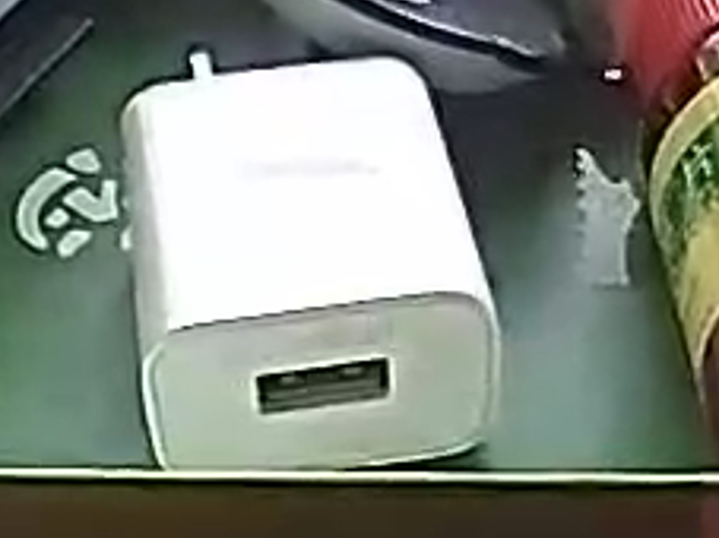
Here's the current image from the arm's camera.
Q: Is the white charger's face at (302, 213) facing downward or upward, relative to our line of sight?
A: Upward
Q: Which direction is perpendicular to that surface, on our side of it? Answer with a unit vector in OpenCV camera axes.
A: [-0.03, -0.77, -0.64]
